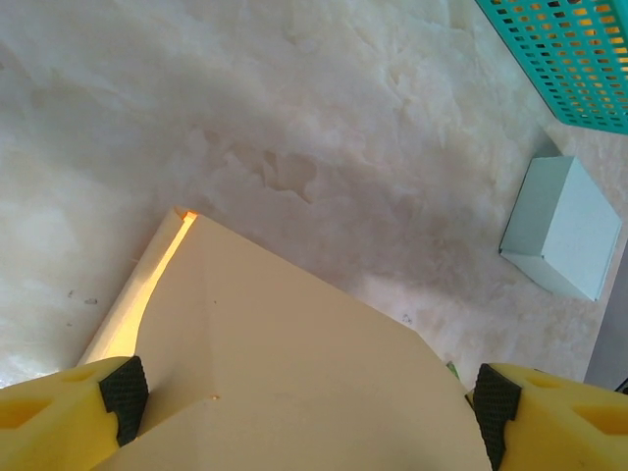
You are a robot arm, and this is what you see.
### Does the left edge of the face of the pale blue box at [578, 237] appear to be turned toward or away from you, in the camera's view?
Toward me

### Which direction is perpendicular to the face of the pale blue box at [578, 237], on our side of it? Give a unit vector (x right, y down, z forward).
x=0.55, y=0.14, z=-0.82

